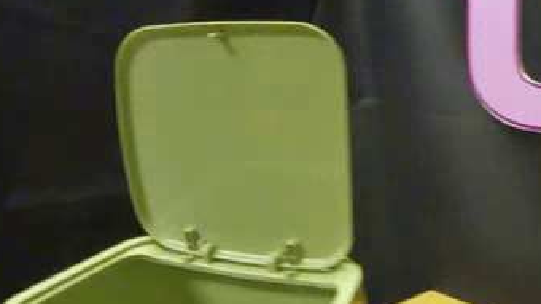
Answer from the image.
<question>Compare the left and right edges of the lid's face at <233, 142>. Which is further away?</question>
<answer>the left edge</answer>
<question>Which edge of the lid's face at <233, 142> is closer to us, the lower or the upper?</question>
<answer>the upper edge</answer>
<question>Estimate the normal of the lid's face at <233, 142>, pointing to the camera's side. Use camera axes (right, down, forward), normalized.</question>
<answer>[-0.41, 0.27, -0.87]</answer>
